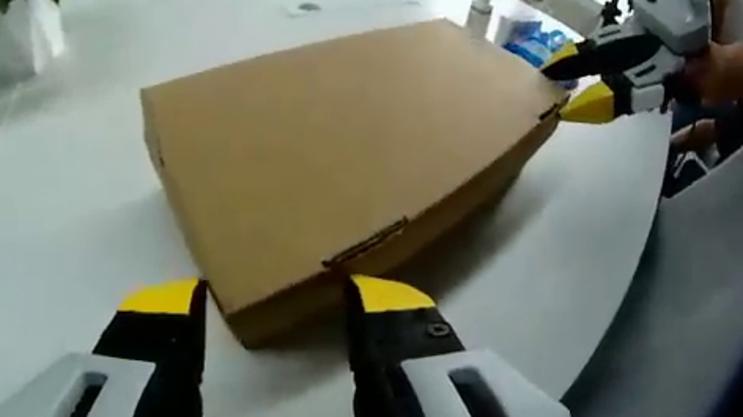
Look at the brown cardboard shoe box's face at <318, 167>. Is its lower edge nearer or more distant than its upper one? nearer
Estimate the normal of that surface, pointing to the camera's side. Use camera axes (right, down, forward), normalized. [0.20, -0.57, -0.80]
